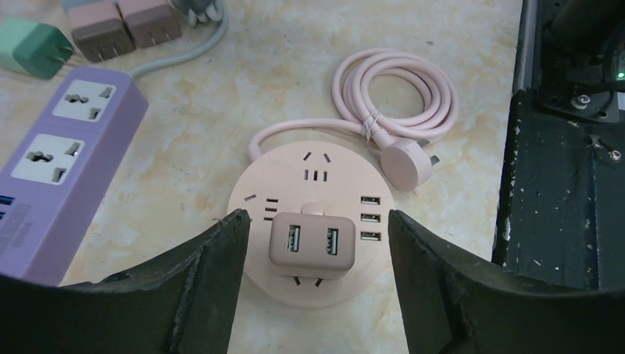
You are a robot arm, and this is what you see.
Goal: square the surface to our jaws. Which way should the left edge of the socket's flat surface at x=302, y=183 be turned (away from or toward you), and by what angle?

Turn it 3° away from me

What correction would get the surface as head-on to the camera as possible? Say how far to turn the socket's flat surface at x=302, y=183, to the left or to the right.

Turn it 1° left

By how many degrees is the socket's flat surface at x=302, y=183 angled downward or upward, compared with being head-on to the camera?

25° up

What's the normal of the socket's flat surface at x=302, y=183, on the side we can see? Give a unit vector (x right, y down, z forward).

(0.04, -0.44, -0.90)

